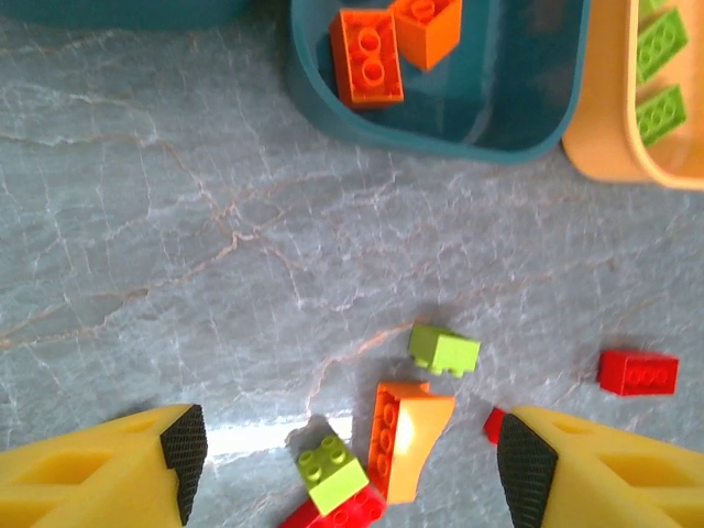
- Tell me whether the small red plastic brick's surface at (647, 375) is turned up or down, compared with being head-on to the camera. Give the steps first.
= Normal (right, down, forward): x=0.31, y=0.08, z=-0.95
Result: Down.
